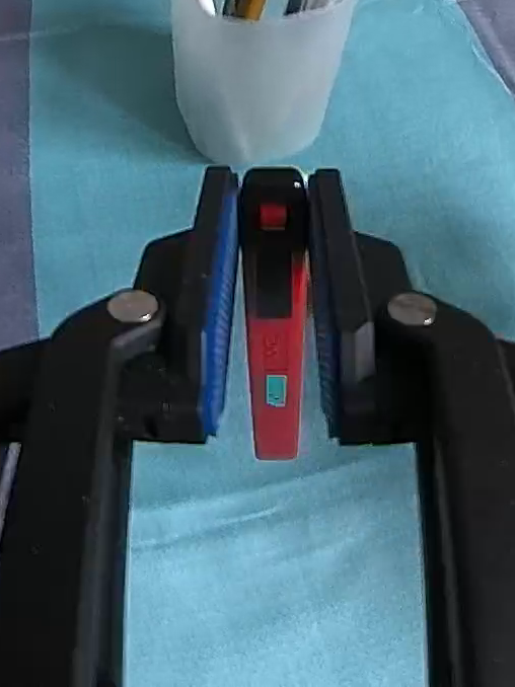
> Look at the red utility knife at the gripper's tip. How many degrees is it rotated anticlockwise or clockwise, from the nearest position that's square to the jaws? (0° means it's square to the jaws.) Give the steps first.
Ends: lower <279, 460>; upper <275, 168>
Axis, upper to lower (right, down, forward): [0.03, 0.68, 0.73]
Fingers: [0.02, -0.70, 0.72]
Result: anticlockwise by 1°
